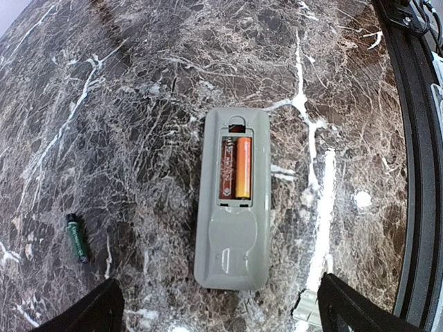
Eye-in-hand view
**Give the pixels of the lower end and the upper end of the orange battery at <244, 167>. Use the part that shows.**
<242, 198> and <244, 137>

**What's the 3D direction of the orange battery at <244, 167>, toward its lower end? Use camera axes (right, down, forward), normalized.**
(-0.06, 0.95, -0.32)

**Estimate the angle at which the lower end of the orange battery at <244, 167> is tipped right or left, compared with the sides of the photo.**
Left by 2°

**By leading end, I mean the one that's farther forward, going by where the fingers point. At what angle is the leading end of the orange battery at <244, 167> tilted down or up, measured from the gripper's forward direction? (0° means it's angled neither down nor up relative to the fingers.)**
Up by 48°

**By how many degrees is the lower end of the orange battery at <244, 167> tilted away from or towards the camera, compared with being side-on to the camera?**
Towards by 19°

